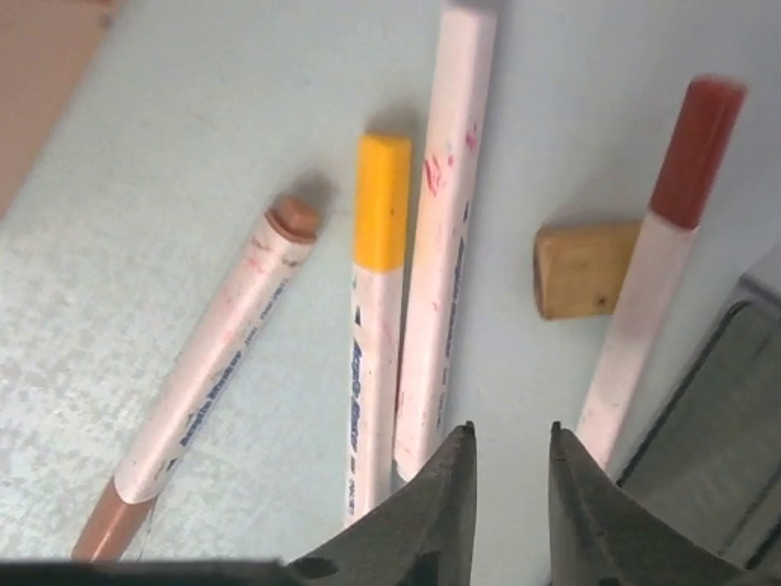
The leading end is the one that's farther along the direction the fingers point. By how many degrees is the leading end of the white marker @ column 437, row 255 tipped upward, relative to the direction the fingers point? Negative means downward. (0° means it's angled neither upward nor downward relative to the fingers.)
63
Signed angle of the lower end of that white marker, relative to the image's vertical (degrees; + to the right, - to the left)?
-8
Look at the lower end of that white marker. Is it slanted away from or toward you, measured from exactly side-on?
away
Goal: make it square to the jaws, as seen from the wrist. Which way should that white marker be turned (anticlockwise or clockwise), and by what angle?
turn it 11° anticlockwise
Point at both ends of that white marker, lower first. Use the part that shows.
column 408, row 480 and column 471, row 7
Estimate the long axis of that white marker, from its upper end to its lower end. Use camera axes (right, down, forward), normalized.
[-0.11, 0.94, 0.34]
